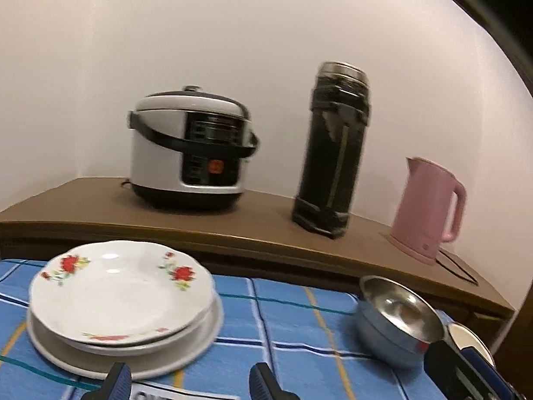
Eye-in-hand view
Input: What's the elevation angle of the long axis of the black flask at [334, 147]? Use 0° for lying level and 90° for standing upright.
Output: 87 degrees
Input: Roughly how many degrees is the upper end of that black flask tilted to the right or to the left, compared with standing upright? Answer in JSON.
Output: {"direction": "left", "degrees": 3}
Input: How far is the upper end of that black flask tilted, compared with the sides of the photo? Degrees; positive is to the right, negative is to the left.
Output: 8
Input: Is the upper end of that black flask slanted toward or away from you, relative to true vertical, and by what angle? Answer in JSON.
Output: {"direction": "none", "degrees": 0}
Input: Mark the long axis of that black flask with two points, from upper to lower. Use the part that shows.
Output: [342, 62] and [317, 233]
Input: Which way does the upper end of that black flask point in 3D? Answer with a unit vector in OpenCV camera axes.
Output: x=0.18, y=-0.97, z=-0.19
